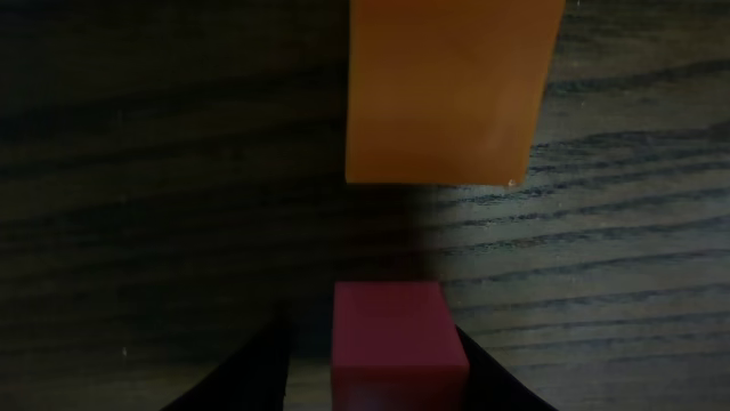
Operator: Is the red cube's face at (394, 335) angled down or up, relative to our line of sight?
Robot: up
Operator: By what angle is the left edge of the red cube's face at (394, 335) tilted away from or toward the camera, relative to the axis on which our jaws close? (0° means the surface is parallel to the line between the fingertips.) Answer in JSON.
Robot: {"direction": "away", "degrees": 1}
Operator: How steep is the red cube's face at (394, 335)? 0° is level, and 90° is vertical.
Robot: 88 degrees
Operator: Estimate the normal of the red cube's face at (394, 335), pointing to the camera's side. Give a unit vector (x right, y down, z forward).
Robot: (0.01, -0.90, -0.44)
